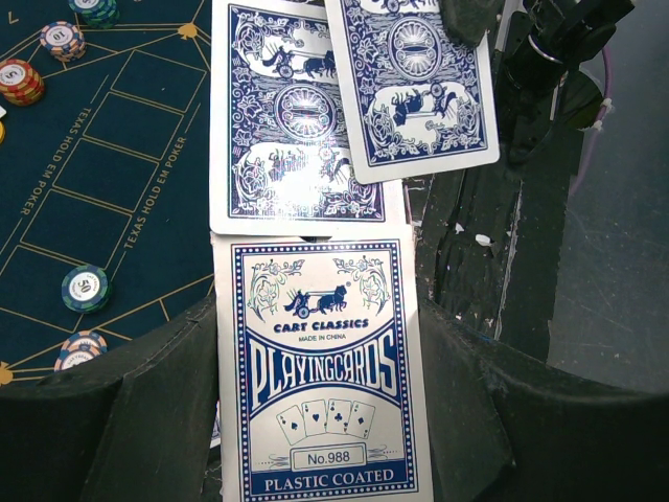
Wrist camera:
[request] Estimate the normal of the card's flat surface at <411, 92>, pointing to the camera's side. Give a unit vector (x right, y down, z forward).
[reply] [0.08, -0.02, -1.00]
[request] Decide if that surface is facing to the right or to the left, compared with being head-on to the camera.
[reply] right
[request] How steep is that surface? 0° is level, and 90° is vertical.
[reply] 16 deg
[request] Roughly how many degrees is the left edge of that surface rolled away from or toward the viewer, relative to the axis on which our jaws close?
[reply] toward by 4 deg
